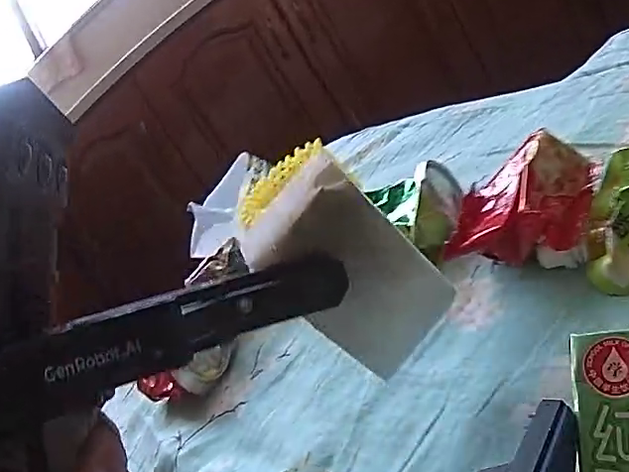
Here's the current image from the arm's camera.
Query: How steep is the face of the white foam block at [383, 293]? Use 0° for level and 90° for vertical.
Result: 89 degrees
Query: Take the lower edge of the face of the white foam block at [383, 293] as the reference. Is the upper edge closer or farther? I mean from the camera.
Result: closer
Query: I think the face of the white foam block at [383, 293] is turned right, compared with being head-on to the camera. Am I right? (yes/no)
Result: yes
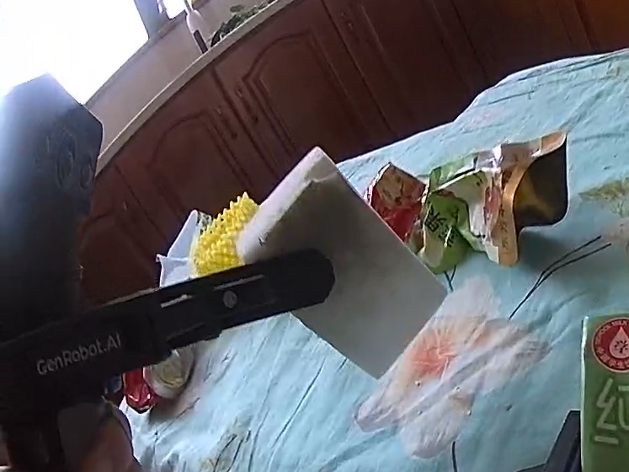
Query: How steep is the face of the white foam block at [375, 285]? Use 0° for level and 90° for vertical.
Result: 88 degrees
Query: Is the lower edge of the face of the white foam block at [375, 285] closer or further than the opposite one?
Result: further
